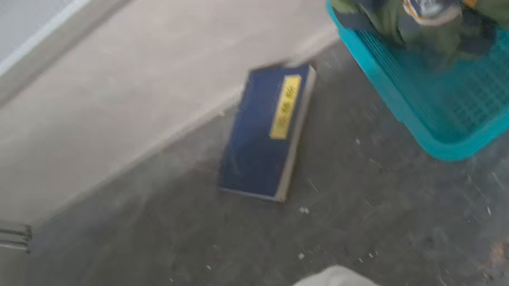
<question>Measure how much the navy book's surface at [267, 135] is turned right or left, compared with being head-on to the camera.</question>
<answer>left by 43°</answer>
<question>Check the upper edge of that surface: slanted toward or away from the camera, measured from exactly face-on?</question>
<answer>away from the camera</answer>
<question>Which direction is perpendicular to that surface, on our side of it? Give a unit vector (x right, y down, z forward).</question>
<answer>x=-0.66, y=-0.33, z=-0.67</answer>
